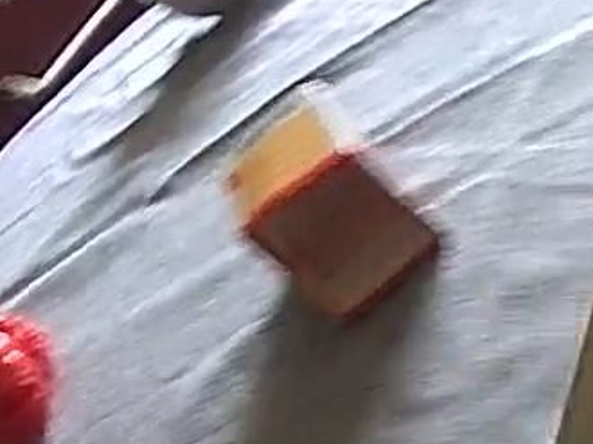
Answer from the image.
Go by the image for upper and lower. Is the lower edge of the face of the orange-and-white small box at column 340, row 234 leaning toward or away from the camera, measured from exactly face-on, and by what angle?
Away by 22°
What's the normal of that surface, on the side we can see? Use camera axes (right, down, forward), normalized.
(0.12, 0.36, -0.92)
